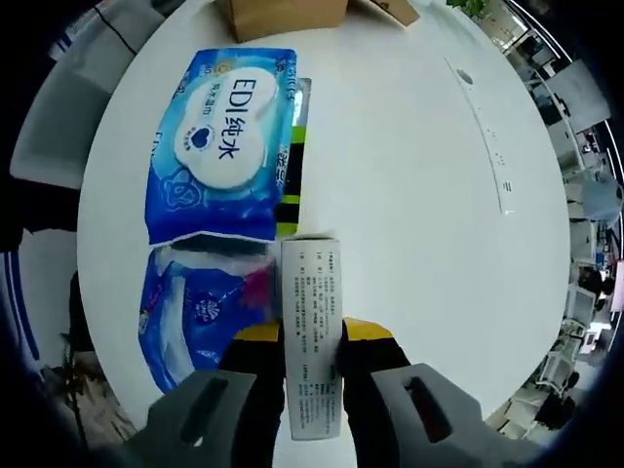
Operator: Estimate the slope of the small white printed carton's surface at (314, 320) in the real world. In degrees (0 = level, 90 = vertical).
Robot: 6°
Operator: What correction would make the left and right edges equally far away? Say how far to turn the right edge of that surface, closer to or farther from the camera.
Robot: turn it closer to the camera by 5°
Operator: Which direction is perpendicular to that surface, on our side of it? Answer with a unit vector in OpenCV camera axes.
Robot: [0.07, -0.17, -0.98]
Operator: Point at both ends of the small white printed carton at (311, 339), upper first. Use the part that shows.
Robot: (308, 235) and (314, 440)
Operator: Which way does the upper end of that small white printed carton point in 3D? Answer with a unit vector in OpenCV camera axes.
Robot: [-0.02, -0.99, 0.17]
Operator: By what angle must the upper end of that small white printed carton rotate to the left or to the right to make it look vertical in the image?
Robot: turn it right by 1°
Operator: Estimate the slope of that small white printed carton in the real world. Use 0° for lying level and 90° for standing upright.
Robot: 6°
